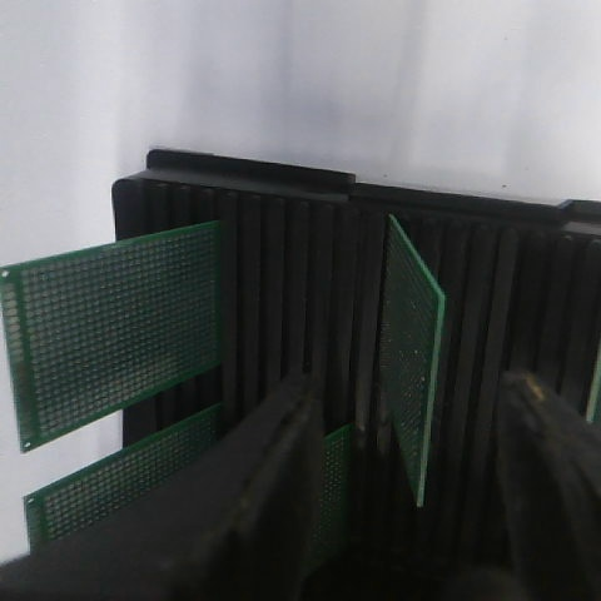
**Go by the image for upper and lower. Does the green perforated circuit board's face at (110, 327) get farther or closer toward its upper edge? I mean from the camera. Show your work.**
Normal (right, down, forward): [0.73, 0.25, -0.63]
Result: Closer.

